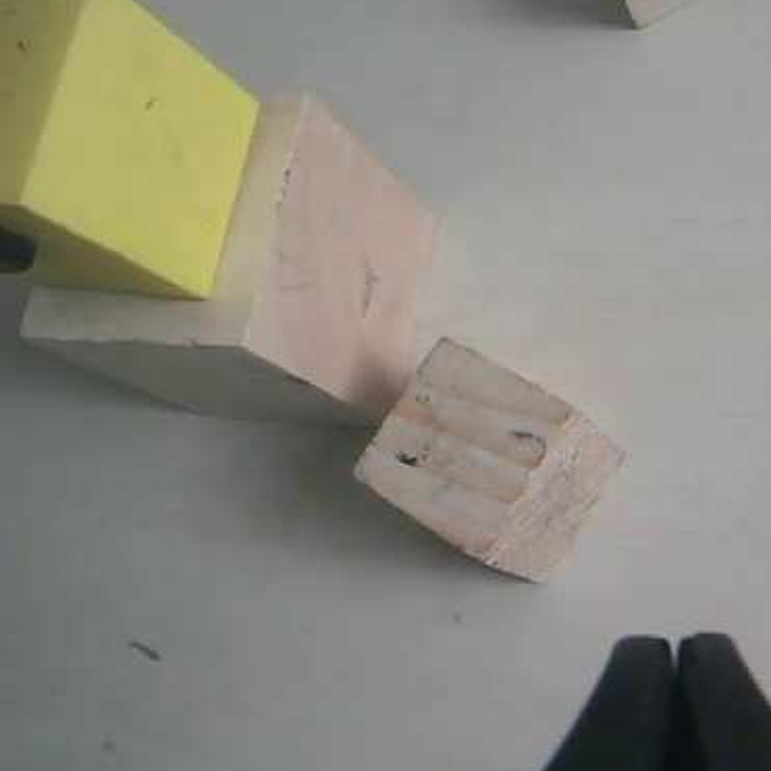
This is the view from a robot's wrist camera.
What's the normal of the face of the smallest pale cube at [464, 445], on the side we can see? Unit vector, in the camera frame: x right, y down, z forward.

[-0.51, -0.31, -0.80]

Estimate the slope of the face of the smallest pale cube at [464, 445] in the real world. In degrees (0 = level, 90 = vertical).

1 degree.

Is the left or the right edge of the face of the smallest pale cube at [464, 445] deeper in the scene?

The left edge.

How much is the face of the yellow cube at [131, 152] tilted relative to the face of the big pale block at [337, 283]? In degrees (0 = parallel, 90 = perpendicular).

2 degrees.

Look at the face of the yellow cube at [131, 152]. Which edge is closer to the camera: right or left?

The left edge.

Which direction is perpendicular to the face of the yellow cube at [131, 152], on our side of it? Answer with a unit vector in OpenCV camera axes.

[0.83, 0.07, -0.55]

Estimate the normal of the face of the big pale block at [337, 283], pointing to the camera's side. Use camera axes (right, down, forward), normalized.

[0.85, 0.05, -0.53]

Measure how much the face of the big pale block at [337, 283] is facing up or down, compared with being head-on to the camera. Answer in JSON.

{"direction": "down", "degrees": 1}

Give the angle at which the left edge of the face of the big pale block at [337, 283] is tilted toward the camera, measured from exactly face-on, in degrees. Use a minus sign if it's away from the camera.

55

